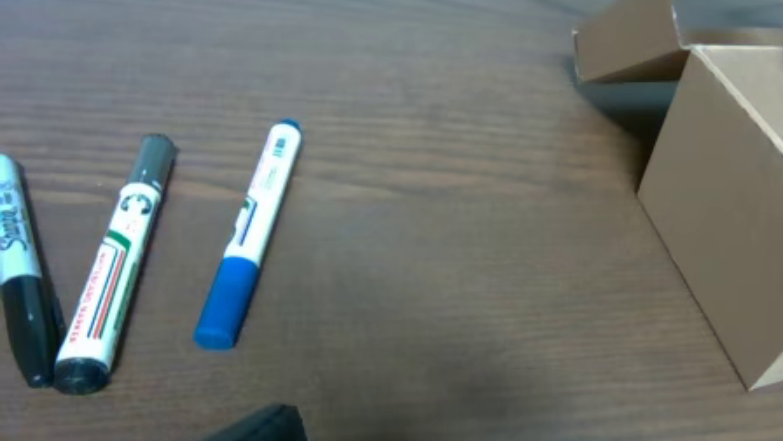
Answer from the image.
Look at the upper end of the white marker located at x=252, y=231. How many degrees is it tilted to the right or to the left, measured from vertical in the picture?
19 deg right

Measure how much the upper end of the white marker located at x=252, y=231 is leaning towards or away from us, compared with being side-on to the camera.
40 deg away

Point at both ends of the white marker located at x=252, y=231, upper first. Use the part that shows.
x=290, y=119 and x=212, y=348

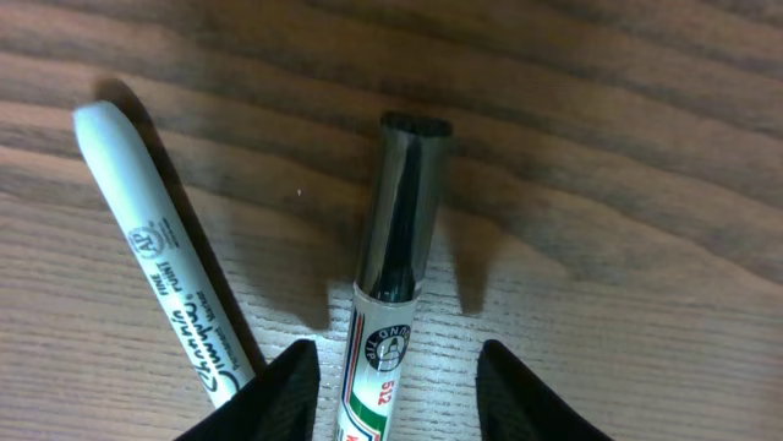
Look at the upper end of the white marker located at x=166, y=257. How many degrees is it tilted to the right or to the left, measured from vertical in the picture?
27 deg left

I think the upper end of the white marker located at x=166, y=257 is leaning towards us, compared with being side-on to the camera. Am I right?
yes

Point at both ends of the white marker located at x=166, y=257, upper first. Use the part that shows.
x=89, y=104 and x=236, y=395

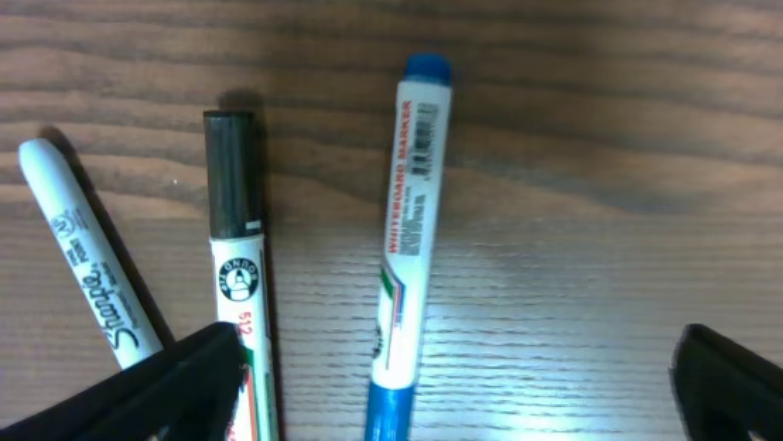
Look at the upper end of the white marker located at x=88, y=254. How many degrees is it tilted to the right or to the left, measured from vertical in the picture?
27 deg left

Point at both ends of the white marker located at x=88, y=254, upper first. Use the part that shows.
x=28, y=140 and x=142, y=359

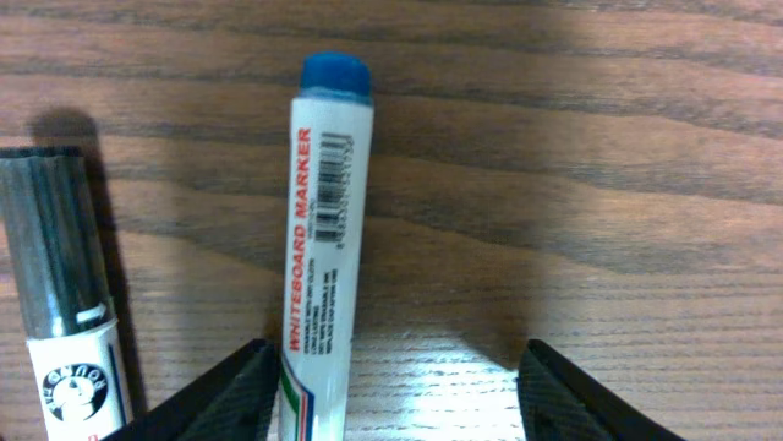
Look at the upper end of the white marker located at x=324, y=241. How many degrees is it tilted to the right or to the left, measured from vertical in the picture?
5 deg right

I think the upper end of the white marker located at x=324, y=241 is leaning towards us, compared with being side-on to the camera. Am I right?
yes

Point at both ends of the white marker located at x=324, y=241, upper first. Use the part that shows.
x=340, y=54 and x=308, y=440

